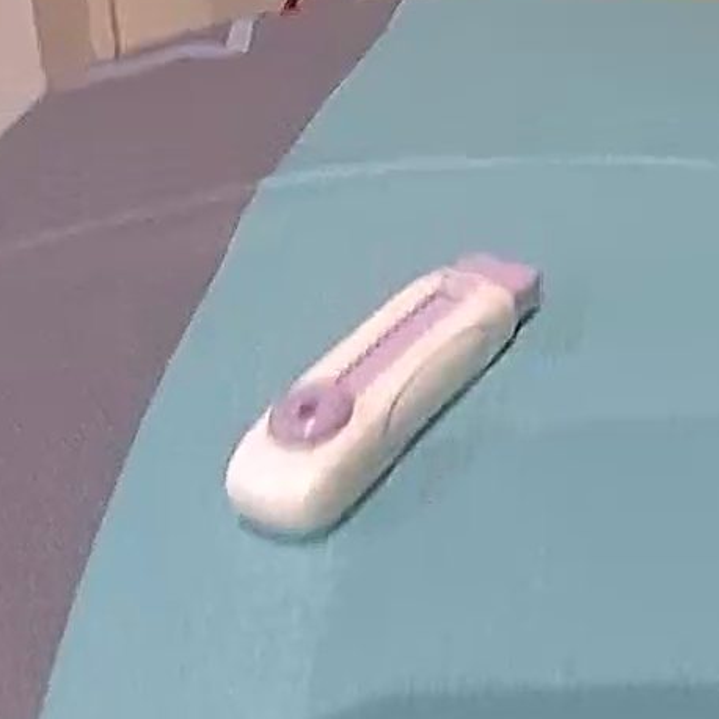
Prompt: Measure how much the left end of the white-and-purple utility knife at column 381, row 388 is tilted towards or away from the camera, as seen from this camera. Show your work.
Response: Ends: left column 250, row 530; right column 526, row 260
Axis, right to left (right, down, forward): (-0.60, 0.56, -0.57)
Result: 36 deg towards the camera.

